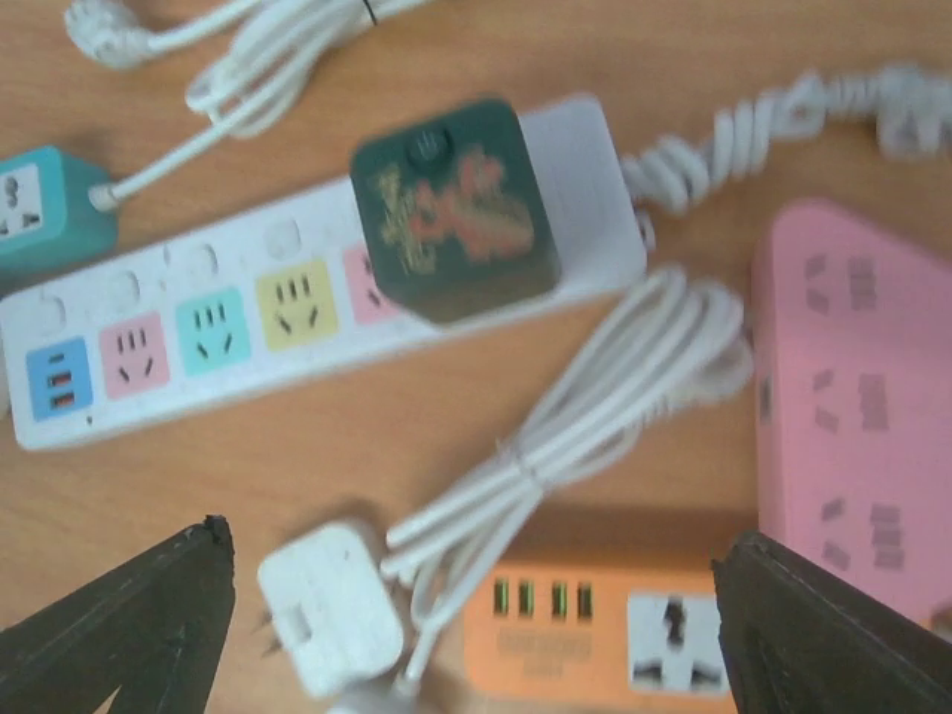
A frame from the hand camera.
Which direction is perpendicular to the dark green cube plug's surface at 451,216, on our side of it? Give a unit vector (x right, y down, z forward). (-0.21, -0.09, -0.97)
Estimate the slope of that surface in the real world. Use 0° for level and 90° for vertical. 0°
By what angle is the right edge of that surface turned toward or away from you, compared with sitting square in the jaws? 12° toward me
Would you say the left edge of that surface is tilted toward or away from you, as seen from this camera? away from me
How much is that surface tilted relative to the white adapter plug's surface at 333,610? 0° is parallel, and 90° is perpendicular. 1°
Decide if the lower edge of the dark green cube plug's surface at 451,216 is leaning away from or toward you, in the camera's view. toward me
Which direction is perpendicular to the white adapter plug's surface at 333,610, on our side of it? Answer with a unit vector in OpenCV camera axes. (-0.23, -0.08, -0.97)
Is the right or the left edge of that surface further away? the left edge
